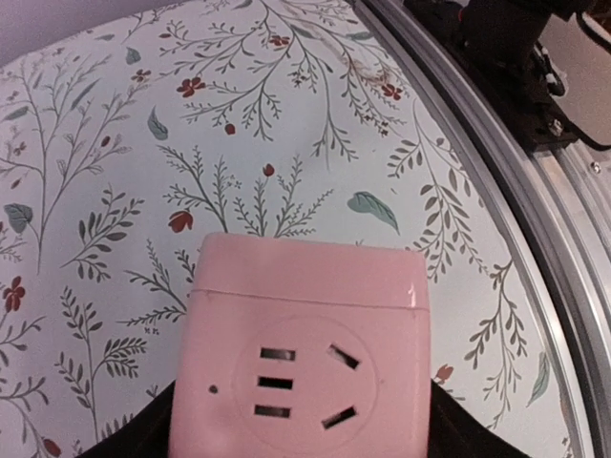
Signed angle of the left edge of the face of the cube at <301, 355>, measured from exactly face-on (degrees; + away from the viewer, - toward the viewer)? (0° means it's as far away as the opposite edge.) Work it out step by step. Normal (right, down, forward): x=0.05, y=-0.43, z=-0.90
Result: -2
